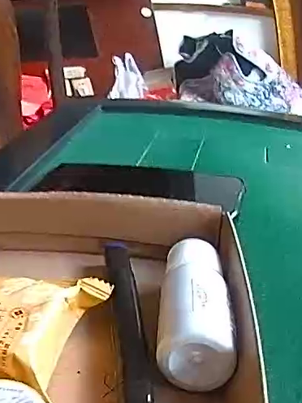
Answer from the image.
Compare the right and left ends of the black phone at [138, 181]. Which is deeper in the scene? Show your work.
Ends: left [31, 176]; right [244, 195]
Axis, right to left (right, down, forward): x=-0.95, y=-0.07, z=0.30
Result: Left.

